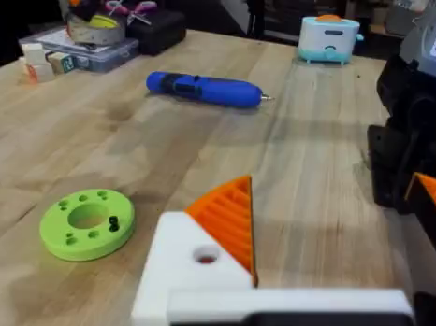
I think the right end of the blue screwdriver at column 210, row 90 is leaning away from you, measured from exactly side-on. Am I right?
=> no
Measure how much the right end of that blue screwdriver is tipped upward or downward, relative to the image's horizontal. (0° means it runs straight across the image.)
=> 9° down
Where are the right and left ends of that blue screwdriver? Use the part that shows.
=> column 270, row 99 and column 147, row 80
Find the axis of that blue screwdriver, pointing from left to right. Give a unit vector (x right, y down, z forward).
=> [0.96, 0.17, -0.22]
